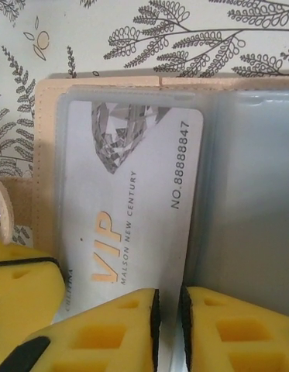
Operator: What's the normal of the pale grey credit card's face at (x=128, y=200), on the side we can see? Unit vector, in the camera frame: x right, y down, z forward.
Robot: x=-0.59, y=0.08, z=-0.80
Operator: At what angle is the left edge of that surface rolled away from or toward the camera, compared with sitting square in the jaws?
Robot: away from the camera by 32°
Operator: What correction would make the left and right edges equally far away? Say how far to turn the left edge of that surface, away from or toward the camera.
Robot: turn it toward the camera by 40°
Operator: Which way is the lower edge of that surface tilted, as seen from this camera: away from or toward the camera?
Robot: away from the camera
